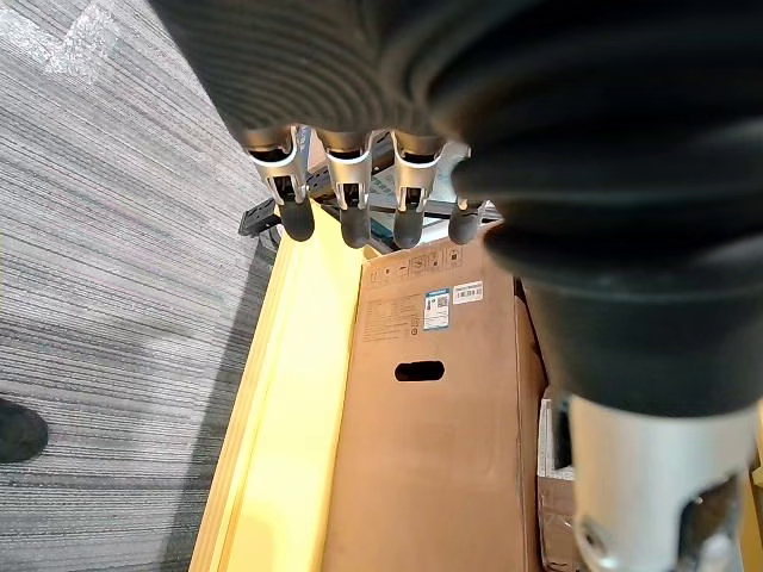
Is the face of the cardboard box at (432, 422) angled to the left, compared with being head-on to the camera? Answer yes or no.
yes
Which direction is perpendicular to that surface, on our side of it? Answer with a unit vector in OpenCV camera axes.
[-0.61, -0.39, -0.68]
